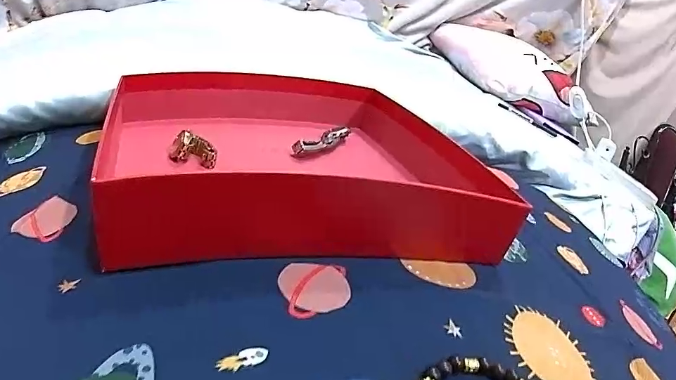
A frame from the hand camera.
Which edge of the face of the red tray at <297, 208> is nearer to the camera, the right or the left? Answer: The left edge
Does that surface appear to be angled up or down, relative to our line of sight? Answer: Down
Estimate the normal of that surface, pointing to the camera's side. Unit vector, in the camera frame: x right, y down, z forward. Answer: x=0.34, y=0.49, z=-0.81
